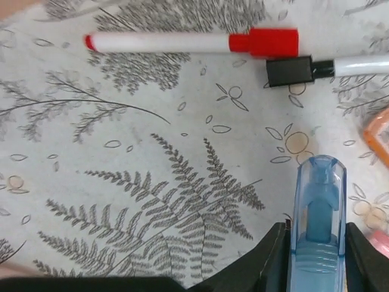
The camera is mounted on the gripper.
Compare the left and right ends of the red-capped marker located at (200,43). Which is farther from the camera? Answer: left
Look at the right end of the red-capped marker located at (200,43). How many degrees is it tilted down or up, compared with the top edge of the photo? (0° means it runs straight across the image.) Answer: 0°
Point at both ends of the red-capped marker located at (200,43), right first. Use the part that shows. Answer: (297,43) and (84,42)
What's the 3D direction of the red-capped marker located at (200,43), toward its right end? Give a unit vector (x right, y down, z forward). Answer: x=0.93, y=-0.01, z=-0.38
